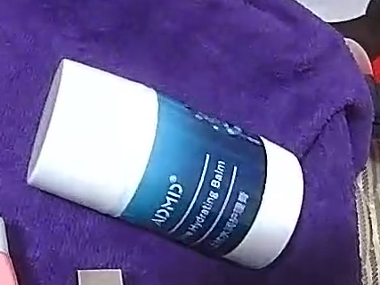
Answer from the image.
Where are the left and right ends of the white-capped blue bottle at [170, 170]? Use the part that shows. [40, 121] and [295, 226]
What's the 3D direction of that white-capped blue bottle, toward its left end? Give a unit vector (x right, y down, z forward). [-0.89, -0.33, -0.32]
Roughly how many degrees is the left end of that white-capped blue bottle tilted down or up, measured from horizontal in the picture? 22 degrees up
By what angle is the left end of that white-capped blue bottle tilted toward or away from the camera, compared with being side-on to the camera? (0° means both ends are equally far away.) 19 degrees toward the camera
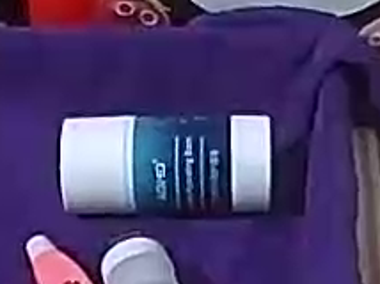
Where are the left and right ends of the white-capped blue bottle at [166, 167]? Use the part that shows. [59, 168] and [272, 168]
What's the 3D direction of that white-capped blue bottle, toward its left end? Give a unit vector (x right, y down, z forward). [-1.00, 0.00, 0.05]
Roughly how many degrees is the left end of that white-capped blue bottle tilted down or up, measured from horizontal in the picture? 0 degrees
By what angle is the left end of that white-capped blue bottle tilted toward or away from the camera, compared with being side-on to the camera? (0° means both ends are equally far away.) 4 degrees away from the camera
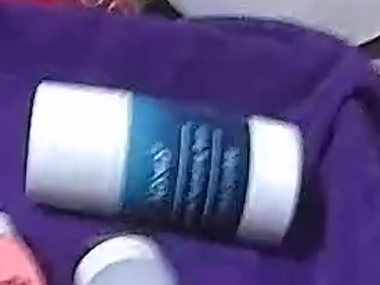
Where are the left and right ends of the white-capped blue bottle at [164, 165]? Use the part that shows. [27, 141] and [300, 195]
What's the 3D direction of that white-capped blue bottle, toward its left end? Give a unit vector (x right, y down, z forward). [-0.98, -0.17, -0.09]
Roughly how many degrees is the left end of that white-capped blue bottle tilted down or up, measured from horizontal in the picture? 11 degrees up
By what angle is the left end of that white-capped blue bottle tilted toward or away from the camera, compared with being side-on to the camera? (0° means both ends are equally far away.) 4 degrees toward the camera
